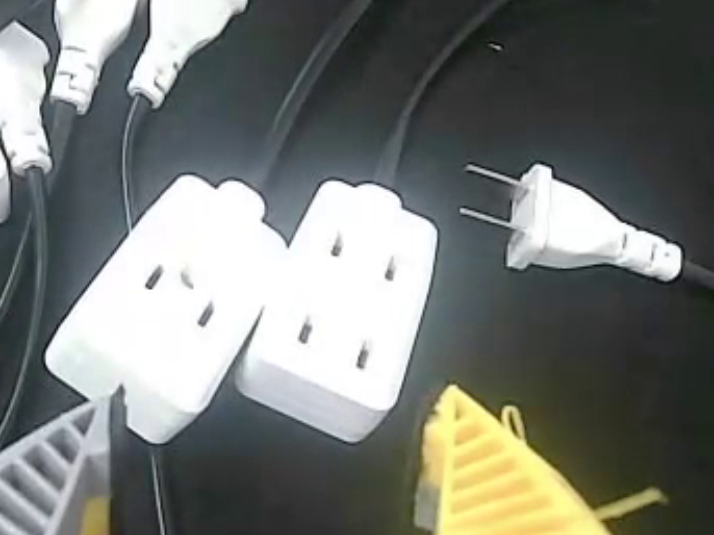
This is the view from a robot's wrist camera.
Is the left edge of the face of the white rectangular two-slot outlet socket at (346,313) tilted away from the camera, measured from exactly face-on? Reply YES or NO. NO
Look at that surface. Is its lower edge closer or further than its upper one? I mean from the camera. closer
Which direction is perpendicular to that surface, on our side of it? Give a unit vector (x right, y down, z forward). [0.32, -0.47, -0.82]
